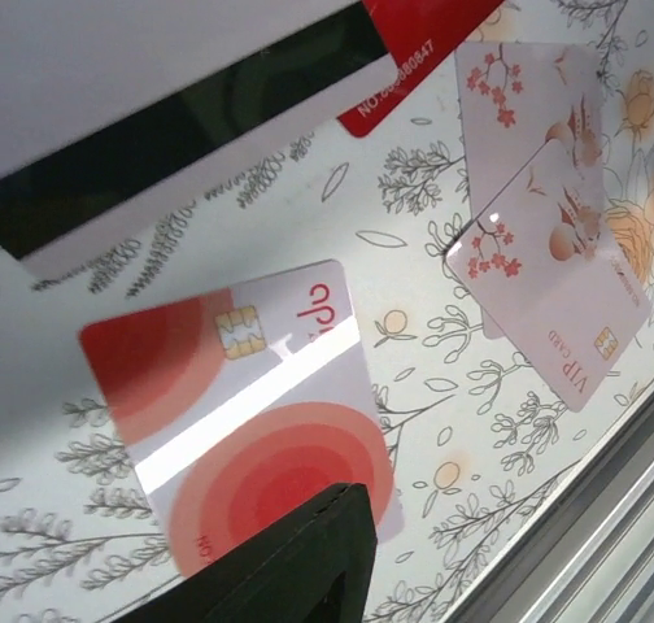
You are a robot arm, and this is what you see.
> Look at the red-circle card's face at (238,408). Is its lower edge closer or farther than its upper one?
farther
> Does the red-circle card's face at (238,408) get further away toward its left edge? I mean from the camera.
no
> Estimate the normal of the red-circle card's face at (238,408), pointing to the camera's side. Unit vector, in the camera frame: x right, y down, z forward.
x=0.34, y=0.22, z=-0.92
